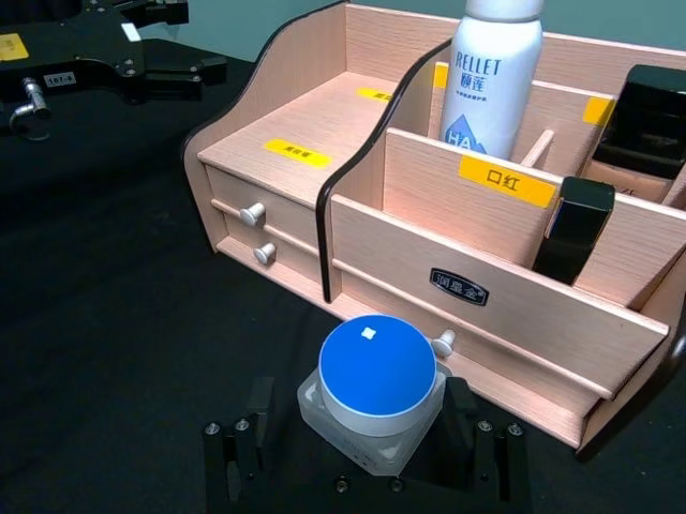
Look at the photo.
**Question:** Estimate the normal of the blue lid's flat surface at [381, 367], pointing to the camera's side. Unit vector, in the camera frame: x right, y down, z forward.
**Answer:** (-0.05, -0.71, -0.70)

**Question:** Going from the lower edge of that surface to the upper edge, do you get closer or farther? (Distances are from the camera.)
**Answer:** Farther

